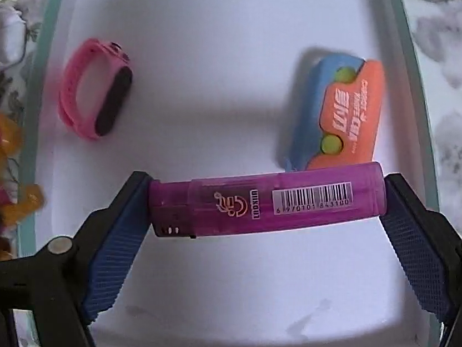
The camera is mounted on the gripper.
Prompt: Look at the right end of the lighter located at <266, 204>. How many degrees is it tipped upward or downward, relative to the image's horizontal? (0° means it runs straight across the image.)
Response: Upward by 7°

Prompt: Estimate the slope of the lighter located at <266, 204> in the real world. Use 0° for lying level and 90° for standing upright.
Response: 5°

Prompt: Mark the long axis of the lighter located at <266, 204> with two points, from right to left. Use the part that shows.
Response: <384, 185> and <147, 213>

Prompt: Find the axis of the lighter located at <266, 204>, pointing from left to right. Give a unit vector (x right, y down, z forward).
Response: [0.99, -0.10, -0.08]

